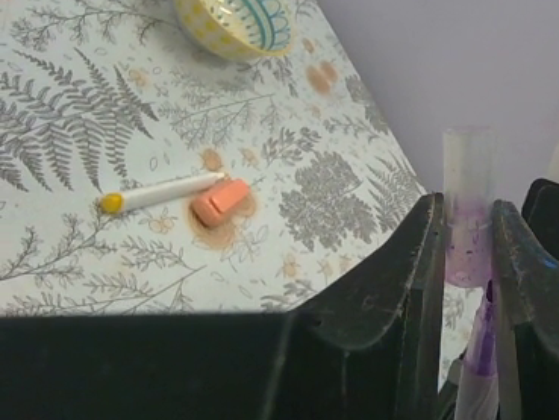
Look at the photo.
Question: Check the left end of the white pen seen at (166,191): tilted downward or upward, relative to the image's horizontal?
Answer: downward

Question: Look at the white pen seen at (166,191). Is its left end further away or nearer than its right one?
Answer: nearer

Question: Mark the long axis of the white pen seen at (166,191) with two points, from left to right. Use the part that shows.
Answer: (100,208) and (226,176)

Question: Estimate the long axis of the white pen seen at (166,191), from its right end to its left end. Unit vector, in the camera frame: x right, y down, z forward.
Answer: (-0.54, 0.21, -0.81)

